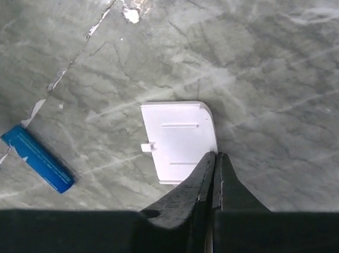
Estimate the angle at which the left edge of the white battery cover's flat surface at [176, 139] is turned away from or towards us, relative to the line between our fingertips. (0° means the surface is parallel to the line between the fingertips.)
6° away.

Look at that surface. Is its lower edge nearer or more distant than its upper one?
More distant.

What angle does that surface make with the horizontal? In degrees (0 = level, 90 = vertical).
4°.

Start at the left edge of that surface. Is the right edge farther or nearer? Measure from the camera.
Nearer.

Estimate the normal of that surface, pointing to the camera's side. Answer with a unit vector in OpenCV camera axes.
x=-0.28, y=0.51, z=-0.81

